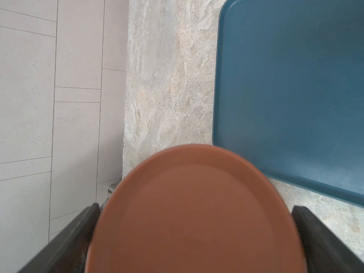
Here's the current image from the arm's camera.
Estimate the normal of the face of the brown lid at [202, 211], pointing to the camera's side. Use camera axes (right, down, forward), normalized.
[-0.19, -0.22, -0.96]
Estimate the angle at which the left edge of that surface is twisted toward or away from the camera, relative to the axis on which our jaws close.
8° away
